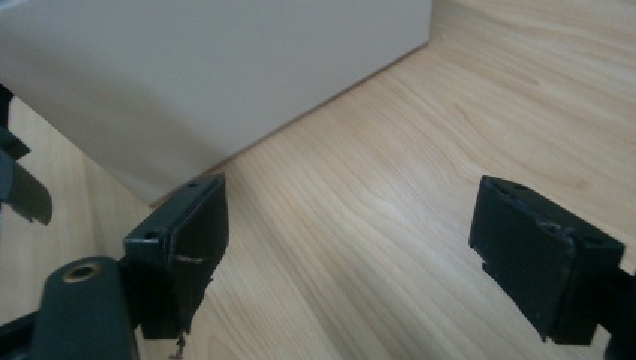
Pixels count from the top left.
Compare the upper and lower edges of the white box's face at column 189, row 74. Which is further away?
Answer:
The lower edge.
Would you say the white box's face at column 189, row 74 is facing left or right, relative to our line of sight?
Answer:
Right.
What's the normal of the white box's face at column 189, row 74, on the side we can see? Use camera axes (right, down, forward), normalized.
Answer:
x=0.53, y=0.62, z=-0.58
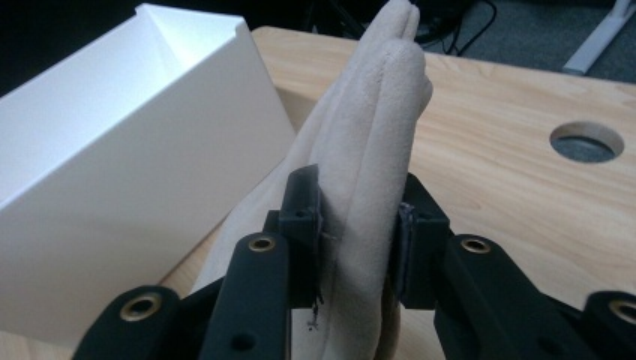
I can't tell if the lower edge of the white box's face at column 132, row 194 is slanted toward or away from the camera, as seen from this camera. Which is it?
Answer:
Away from the camera.
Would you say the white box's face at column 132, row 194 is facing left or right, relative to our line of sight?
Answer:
Right.
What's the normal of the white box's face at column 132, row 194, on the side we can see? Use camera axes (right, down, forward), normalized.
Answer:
x=0.71, y=0.39, z=-0.58
